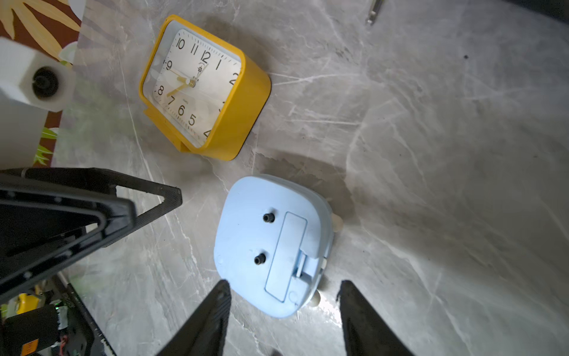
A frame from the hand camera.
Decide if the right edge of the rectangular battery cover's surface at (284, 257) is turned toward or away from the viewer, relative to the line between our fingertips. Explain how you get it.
Normal (right, down, forward): [-0.43, -0.07, -0.90]
Line between the fingertips: [1.00, 0.01, 0.00]
Result: toward
